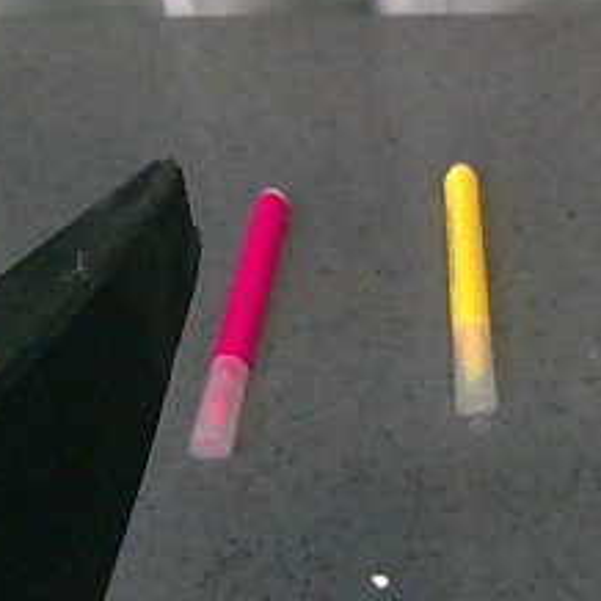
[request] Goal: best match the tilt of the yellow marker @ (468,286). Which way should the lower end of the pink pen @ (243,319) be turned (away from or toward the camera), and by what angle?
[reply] Turn it toward the camera by 1°
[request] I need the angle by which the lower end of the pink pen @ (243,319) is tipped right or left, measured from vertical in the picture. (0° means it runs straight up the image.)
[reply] Left by 15°
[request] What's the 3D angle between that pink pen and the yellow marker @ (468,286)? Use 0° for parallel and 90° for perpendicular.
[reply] 6°
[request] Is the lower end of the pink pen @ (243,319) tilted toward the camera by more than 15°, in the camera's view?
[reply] Yes
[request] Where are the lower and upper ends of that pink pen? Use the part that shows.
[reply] (206,459) and (277,189)
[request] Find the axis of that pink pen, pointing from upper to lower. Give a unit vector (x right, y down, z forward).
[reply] [-0.15, 0.76, -0.64]
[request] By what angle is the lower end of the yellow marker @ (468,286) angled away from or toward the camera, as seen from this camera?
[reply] Toward by 41°
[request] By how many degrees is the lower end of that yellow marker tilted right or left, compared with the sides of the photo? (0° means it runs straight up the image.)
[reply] Right by 4°
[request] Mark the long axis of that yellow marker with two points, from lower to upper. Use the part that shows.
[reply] (477,414) and (459,164)
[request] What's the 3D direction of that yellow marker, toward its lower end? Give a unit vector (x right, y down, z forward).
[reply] [-0.05, 0.76, -0.65]
